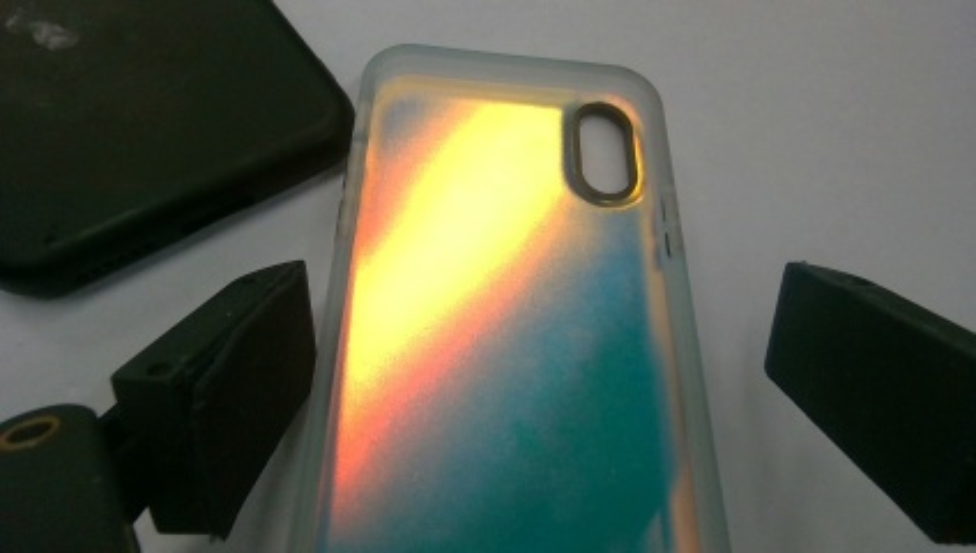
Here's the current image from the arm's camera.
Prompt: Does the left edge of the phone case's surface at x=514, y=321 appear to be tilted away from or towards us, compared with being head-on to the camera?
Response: Towards us

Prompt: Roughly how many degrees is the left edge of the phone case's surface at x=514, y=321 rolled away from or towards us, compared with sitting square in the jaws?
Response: Towards us by 8°

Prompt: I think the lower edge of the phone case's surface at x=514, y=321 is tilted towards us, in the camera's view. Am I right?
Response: Yes

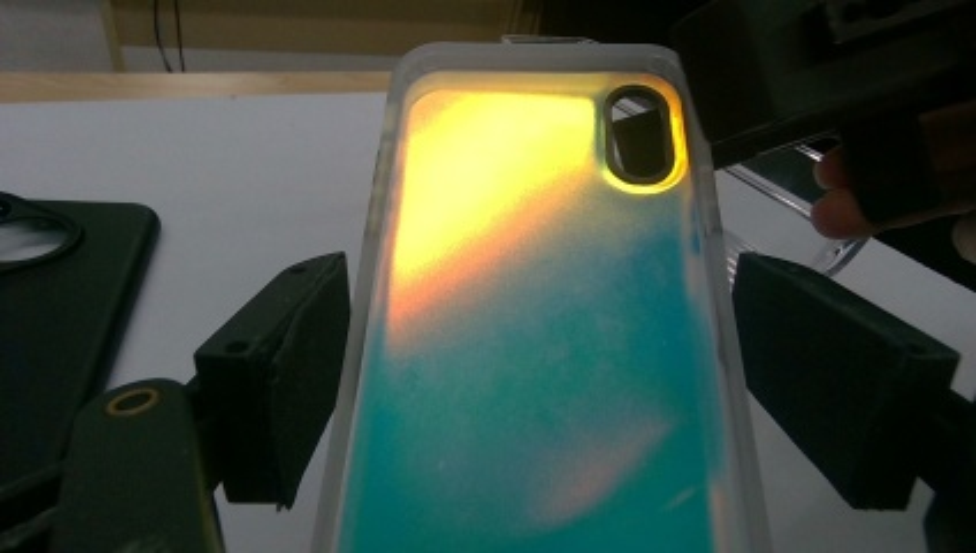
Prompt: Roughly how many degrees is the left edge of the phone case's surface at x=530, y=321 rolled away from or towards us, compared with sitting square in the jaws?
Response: Away from us by 1°

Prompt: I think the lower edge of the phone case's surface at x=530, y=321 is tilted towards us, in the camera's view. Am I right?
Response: Yes

